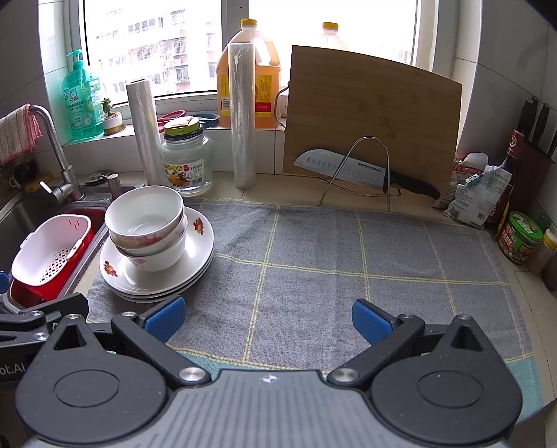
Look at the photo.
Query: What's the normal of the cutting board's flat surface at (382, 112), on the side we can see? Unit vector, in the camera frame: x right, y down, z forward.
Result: (-0.09, 0.35, -0.93)
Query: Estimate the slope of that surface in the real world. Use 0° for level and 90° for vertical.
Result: 71°
